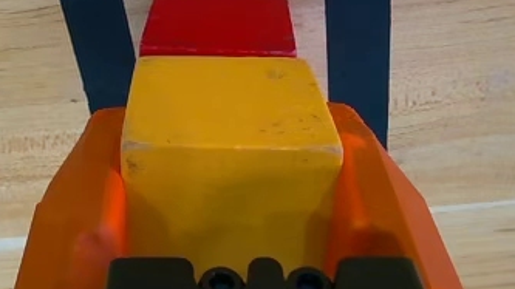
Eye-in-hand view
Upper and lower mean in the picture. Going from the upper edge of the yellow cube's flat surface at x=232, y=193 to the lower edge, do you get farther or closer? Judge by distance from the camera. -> farther
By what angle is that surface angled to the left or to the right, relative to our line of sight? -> 4° right
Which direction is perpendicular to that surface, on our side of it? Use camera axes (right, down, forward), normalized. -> [0.10, 0.53, -0.85]
